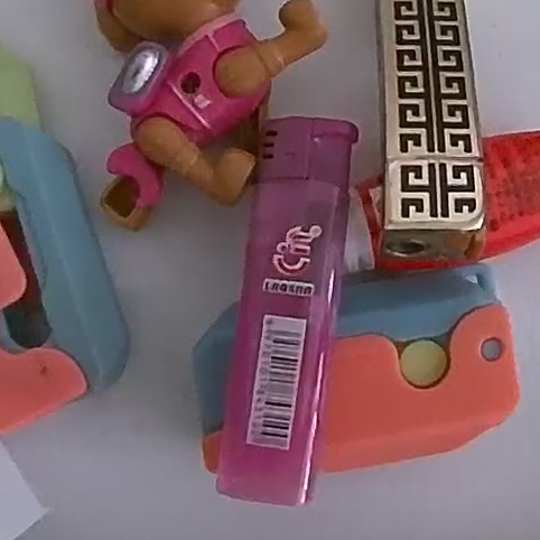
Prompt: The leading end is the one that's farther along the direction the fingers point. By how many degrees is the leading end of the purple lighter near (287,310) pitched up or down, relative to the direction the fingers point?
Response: up by 57 degrees

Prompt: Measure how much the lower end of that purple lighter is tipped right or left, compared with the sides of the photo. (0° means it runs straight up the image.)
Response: left by 7 degrees

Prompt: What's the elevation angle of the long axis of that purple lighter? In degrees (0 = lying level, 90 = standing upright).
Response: 0 degrees

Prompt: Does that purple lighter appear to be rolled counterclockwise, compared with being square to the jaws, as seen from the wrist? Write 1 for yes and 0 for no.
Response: 0

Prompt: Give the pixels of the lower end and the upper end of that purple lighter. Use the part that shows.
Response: (262,502) and (309,116)

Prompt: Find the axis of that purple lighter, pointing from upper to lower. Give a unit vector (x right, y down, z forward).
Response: [-0.12, 0.99, -0.04]

